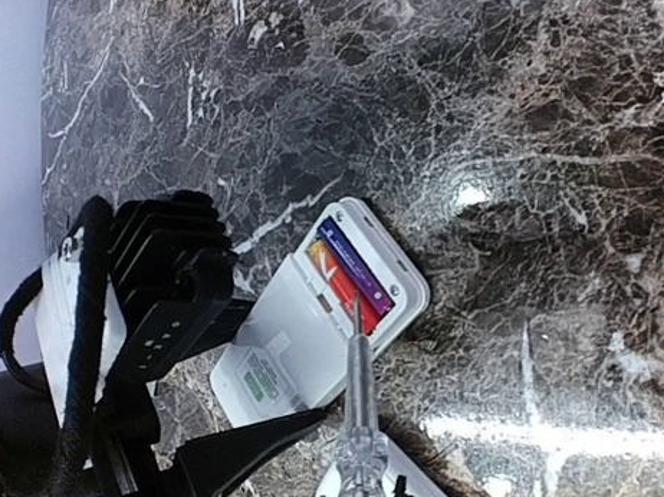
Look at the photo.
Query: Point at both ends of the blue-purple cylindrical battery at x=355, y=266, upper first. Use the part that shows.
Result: x=322, y=221 and x=388, y=311
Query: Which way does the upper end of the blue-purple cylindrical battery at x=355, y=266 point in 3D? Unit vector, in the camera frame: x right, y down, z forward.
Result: (-0.54, -0.74, 0.41)
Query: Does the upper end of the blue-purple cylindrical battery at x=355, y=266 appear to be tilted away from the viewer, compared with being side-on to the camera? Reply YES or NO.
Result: YES
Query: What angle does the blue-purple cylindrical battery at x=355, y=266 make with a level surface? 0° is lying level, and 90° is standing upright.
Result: 2 degrees
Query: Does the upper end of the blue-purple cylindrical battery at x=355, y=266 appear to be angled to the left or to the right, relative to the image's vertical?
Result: To the left
